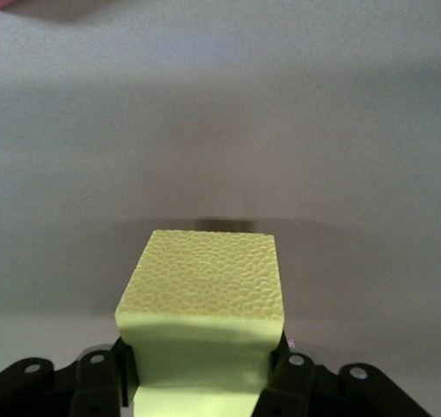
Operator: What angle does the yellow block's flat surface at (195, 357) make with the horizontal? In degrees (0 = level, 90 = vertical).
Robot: 2°
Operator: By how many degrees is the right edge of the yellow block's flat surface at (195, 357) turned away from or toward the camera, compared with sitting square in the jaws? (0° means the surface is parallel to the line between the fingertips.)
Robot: toward the camera by 2°
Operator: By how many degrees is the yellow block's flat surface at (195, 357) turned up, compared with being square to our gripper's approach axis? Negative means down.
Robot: -20
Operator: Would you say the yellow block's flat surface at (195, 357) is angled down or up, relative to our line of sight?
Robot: down
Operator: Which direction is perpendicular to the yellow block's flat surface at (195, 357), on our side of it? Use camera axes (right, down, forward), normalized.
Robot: [-0.05, 0.41, -0.91]
